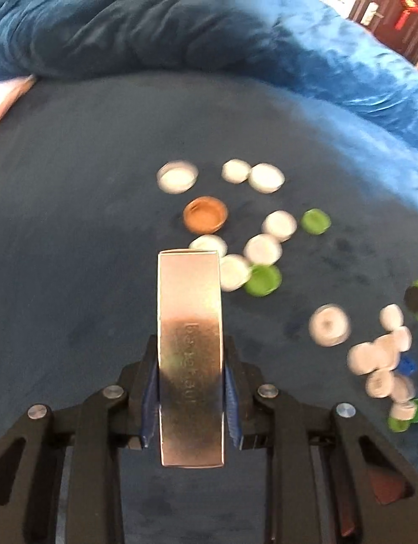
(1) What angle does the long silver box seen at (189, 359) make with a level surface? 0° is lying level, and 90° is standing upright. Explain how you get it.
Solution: Ends: upper (187, 249); lower (192, 468)
Axis, lower to upper (right, down, forward): (-0.04, -0.96, 0.29)
Up: (0.17, -0.43, -0.89)
Result: 8 degrees.
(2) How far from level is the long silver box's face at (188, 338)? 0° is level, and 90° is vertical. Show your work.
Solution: Normal (right, down, forward): (0.10, -0.31, -0.95)
Up: (0.17, -0.43, -0.89)
Result: 9 degrees.
